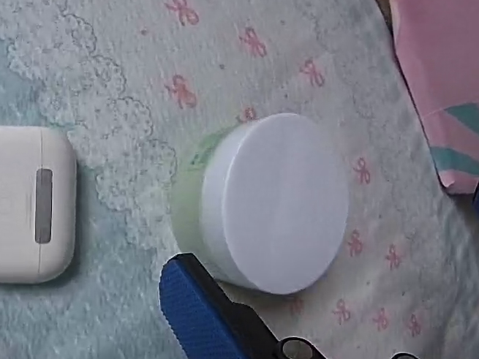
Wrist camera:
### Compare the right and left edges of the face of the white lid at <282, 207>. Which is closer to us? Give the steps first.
Normal (right, down, forward): x=0.55, y=-0.03, z=-0.83
Result: the left edge

